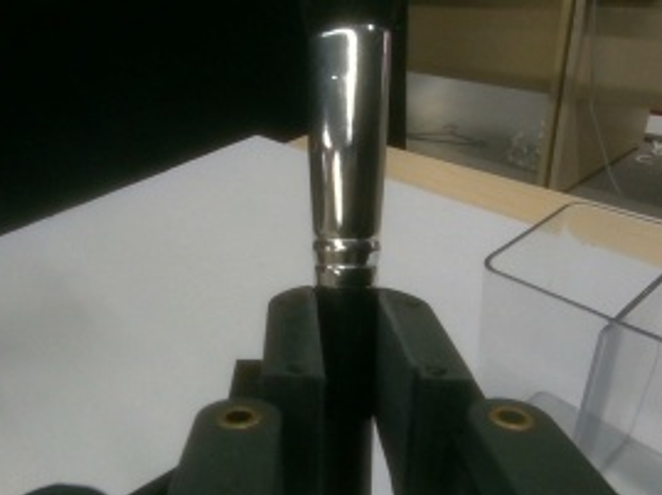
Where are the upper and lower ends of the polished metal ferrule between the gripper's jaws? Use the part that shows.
(352, 25) and (342, 286)
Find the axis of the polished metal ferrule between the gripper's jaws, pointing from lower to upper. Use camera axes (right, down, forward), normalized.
(0.03, -0.99, -0.13)
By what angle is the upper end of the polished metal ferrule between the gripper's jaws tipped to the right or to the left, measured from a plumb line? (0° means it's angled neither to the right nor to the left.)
Right by 8 degrees.
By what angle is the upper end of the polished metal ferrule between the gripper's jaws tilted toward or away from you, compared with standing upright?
Away by 24 degrees.
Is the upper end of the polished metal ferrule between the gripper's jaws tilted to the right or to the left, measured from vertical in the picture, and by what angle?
Right by 2 degrees.
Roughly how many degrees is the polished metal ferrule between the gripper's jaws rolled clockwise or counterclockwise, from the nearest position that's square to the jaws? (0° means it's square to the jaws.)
CW by 1 degree.
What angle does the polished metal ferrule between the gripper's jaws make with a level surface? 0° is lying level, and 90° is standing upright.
65 degrees.
